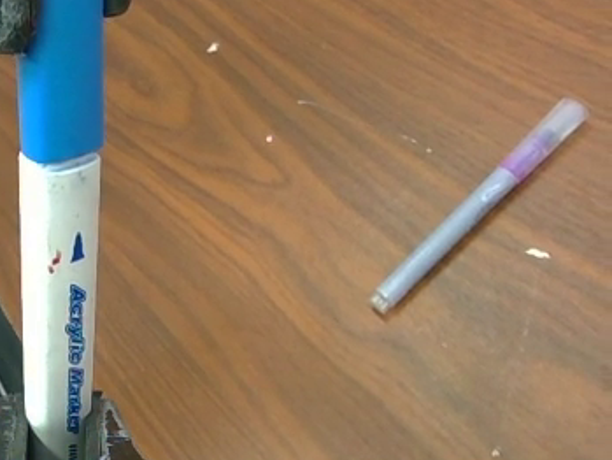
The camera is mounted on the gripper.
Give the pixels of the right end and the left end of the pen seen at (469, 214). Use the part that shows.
(580, 104) and (374, 309)

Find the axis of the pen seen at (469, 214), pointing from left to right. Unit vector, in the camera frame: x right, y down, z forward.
[0.67, -0.73, 0.12]

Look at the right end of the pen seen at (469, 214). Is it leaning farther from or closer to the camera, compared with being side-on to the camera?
Farther

